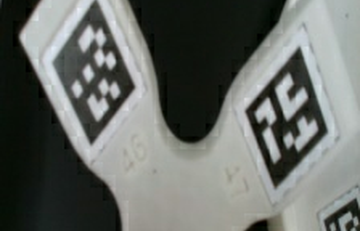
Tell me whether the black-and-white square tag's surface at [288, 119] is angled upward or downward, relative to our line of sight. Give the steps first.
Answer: Normal (right, down, forward): [-0.04, 0.21, -0.98]
Result: Downward
